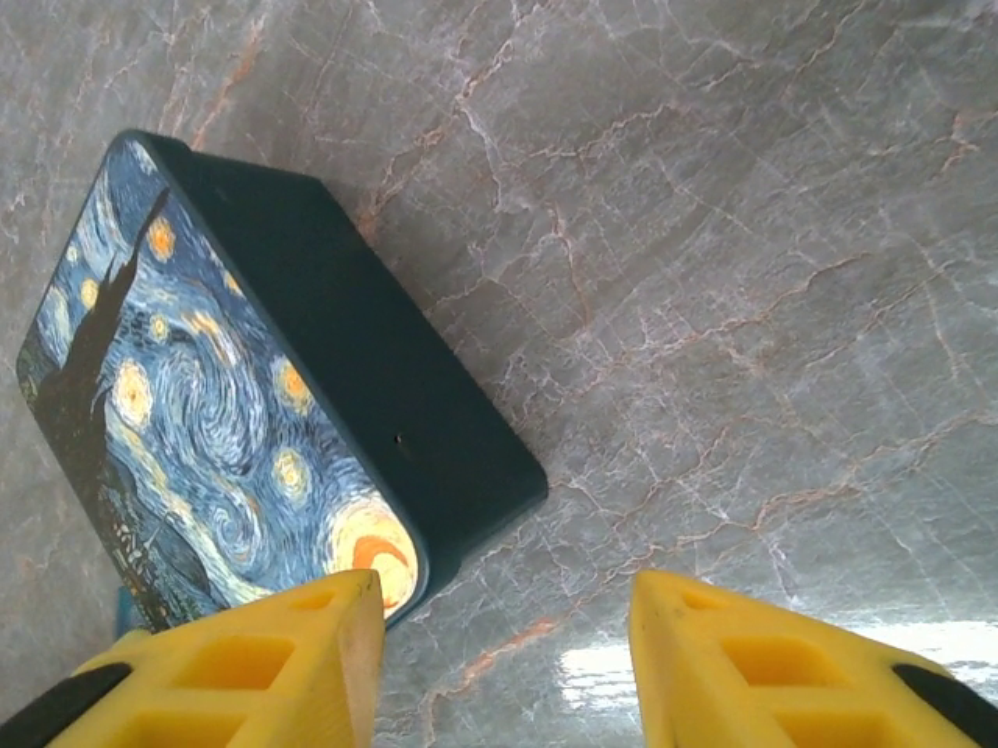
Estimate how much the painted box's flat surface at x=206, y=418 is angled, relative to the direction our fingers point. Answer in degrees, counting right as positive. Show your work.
Normal (right, down, forward): x=-0.49, y=0.12, z=-0.87
Fingers: x=0.01, y=-0.44, z=0.90
Result: -30
